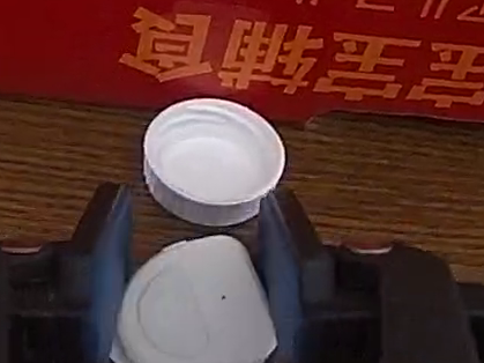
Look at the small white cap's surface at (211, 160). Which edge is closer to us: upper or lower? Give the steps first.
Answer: Normal (right, down, forward): x=0.12, y=-0.56, z=-0.82
Result: lower
